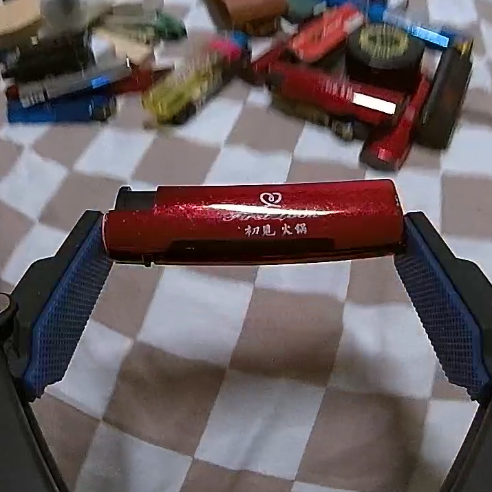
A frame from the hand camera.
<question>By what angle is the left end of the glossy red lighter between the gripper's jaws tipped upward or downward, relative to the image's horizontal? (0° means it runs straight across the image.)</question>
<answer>Downward by 1°</answer>
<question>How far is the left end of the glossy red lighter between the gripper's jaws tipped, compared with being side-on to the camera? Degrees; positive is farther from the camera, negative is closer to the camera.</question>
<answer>-1</answer>
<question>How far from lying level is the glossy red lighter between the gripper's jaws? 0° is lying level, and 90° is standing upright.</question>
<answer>5°</answer>
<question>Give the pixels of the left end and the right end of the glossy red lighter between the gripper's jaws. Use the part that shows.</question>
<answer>(103, 225) and (403, 217)</answer>
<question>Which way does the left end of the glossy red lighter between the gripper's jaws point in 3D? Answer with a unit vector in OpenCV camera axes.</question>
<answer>(-1.00, 0.02, 0.01)</answer>
